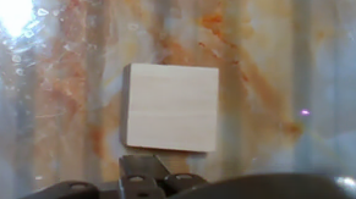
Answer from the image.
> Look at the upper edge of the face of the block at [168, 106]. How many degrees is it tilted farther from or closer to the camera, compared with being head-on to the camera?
2 degrees closer
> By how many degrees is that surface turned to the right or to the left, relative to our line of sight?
12 degrees right
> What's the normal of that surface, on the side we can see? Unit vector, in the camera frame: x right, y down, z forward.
[0.22, 0.02, -0.98]
